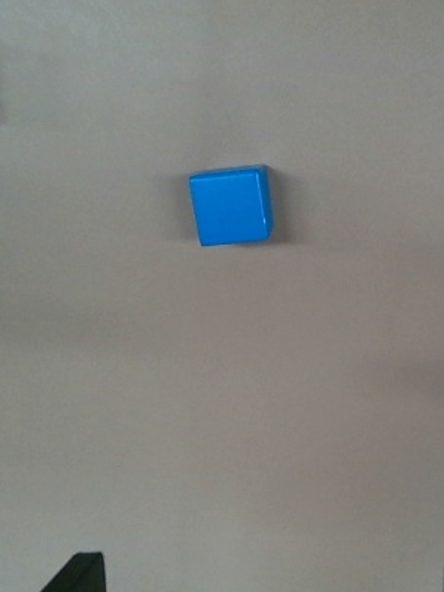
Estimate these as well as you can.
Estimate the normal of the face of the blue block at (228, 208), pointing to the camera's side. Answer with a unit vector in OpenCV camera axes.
(-0.20, 0.30, -0.93)
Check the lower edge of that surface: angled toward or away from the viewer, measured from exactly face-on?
Away from the viewer.
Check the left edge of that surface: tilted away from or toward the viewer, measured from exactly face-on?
Away from the viewer.
